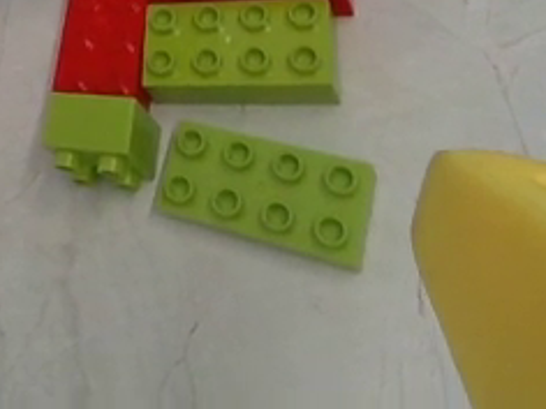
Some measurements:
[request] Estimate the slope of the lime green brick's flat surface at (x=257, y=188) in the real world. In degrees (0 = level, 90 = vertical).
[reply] 1°.
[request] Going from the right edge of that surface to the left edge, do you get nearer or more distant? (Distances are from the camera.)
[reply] More distant.
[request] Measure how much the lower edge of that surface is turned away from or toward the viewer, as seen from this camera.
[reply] Toward the viewer by 15°.
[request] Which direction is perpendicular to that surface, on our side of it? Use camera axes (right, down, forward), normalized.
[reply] [-0.16, -0.24, -0.96]
